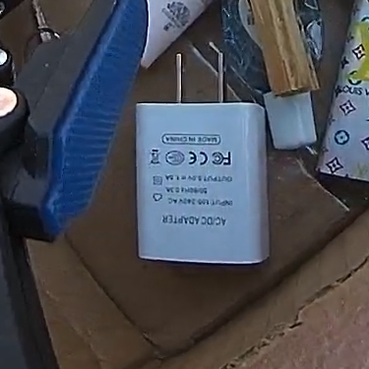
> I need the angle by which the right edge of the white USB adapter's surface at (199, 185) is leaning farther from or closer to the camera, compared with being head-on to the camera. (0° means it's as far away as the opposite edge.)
13 degrees closer.
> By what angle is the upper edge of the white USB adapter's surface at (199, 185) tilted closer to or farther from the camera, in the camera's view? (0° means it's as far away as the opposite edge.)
2 degrees closer.
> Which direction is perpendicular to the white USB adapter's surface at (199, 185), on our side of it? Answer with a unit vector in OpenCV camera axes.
x=-0.25, y=0.03, z=-0.97
